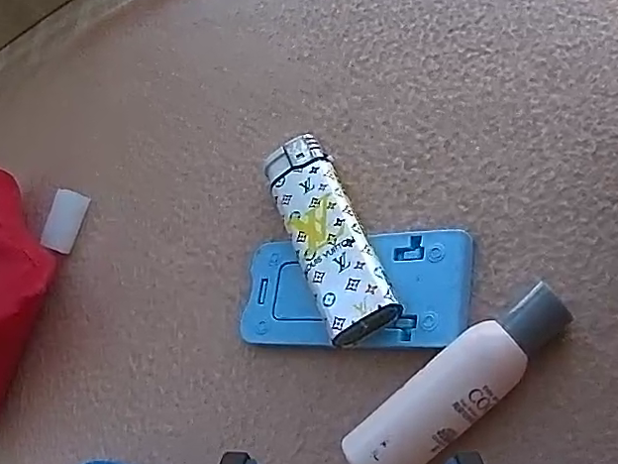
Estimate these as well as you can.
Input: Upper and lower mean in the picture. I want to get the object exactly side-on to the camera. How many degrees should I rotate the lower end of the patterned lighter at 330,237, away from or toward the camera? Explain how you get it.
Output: Ends: lower 374,334; upper 286,141
Axis, upper to lower (right, down, forward): x=0.30, y=0.69, z=-0.66
Result: Turn it 41 degrees away from the camera
